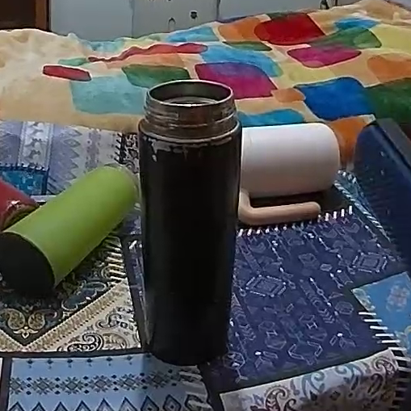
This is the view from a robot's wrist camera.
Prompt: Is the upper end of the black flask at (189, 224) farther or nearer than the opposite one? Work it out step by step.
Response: Ends: upper (189, 80); lower (186, 365)
Axis, lower to upper (right, down, forward): (0.01, -0.88, -0.48)
Result: nearer

